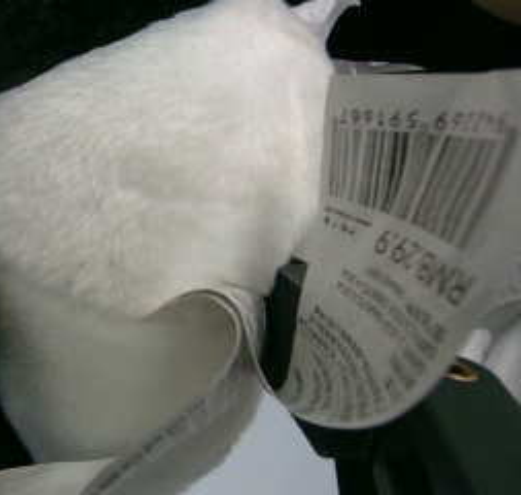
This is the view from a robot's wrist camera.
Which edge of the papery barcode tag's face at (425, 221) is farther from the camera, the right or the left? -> the left edge
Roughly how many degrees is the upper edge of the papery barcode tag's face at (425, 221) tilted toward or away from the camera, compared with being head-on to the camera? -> 2° away from the camera
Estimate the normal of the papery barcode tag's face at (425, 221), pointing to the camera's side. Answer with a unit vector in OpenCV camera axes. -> x=-0.88, y=-0.01, z=-0.47
